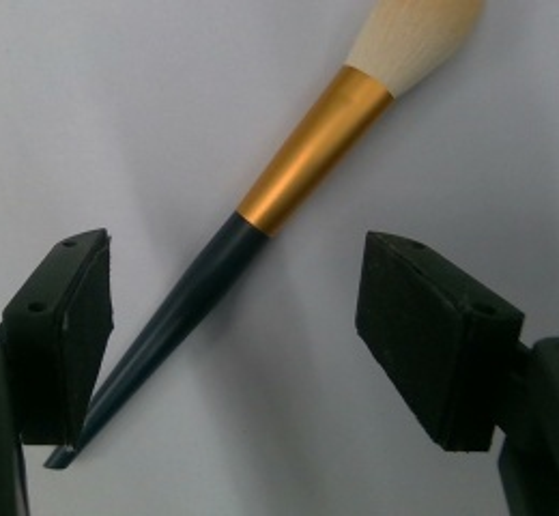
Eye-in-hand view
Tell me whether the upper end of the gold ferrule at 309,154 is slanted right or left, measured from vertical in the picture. right
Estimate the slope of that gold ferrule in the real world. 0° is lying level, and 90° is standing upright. 1°
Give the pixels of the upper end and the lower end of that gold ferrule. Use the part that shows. 373,77 and 251,223
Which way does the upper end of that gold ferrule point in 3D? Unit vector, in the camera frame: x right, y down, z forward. (0.65, -0.75, -0.13)
